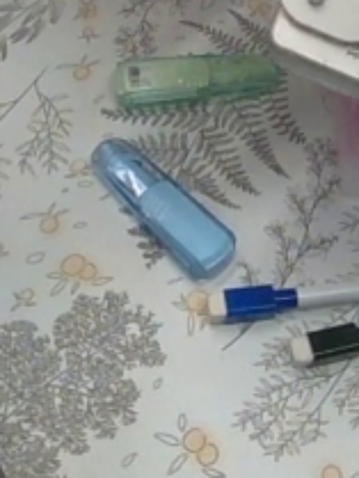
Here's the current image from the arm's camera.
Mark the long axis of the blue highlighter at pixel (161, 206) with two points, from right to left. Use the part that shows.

(223, 268) and (99, 145)

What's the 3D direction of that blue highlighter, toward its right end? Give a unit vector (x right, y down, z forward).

x=0.67, y=0.66, z=-0.34

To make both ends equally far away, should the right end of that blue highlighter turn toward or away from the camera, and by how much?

turn it away from the camera by 22°

